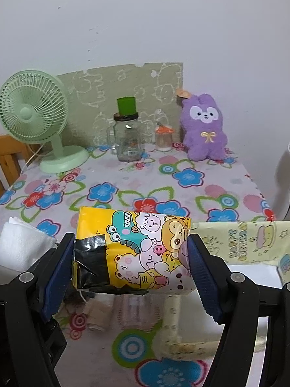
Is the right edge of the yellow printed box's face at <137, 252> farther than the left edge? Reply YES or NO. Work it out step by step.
Normal (right, down, forward): [0.18, -0.39, -0.91]
Result: YES
